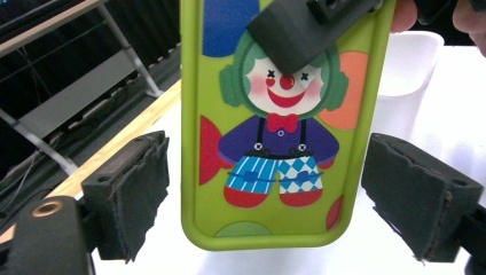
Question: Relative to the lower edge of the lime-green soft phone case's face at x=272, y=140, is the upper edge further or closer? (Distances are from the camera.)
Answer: Closer

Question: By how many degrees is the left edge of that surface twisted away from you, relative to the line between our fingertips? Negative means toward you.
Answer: -7

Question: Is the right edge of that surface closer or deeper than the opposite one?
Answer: Deeper

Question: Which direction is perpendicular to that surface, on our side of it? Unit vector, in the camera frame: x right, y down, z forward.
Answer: x=0.12, y=0.27, z=-0.95

